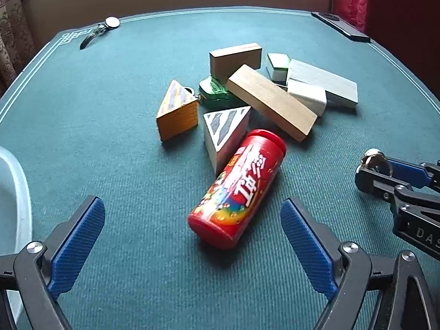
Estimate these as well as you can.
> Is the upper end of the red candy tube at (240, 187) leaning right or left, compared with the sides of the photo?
Right
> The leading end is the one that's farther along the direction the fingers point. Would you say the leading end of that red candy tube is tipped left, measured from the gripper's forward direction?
No
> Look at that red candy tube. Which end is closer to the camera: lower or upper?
Lower
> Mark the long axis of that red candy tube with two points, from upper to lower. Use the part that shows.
(273, 133) and (204, 240)
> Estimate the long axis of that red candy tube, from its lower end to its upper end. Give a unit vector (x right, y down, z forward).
(0.51, -0.70, 0.50)
